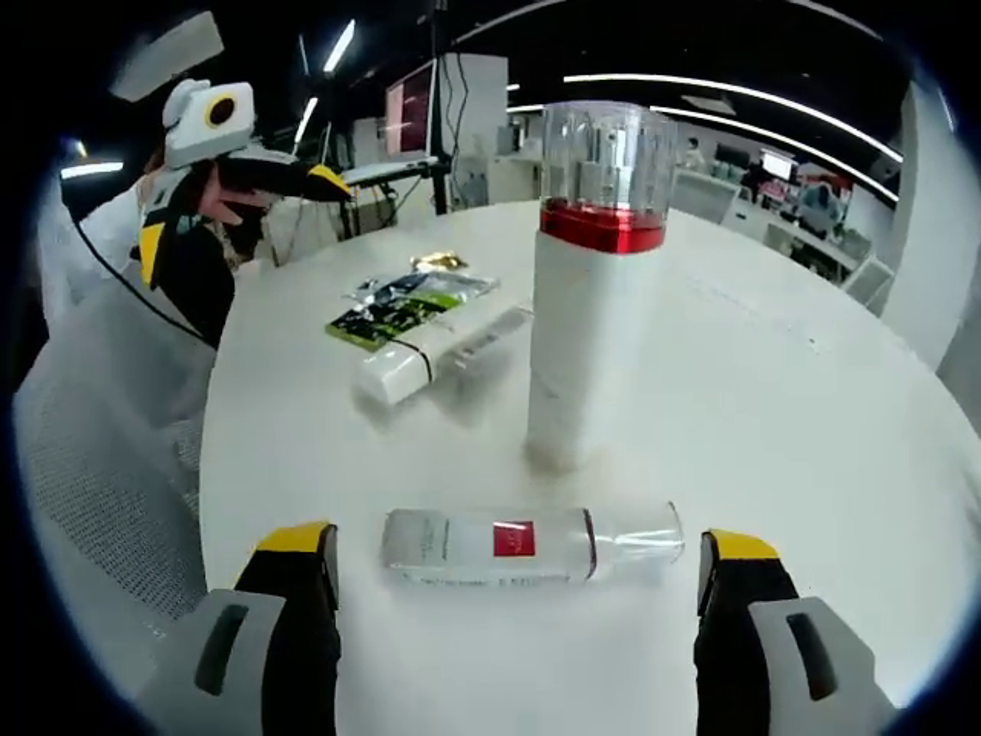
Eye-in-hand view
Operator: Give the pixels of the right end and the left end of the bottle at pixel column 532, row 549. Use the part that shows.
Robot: column 682, row 533 and column 382, row 540
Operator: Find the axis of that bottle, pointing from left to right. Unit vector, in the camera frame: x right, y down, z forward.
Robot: (1.00, 0.02, -0.02)
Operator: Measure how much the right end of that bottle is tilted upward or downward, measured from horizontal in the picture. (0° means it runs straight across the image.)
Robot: up by 1°
